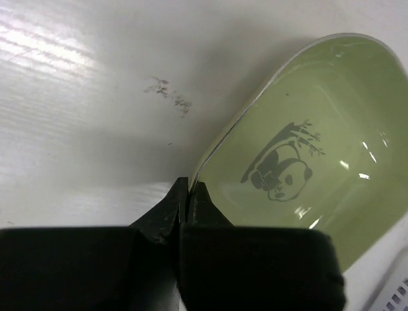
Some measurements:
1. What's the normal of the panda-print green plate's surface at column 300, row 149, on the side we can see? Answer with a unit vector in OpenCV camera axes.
(0.26, 0.33, -0.91)
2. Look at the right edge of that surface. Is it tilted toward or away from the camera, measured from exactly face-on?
Away
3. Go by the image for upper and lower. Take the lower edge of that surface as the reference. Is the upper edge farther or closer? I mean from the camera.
Closer
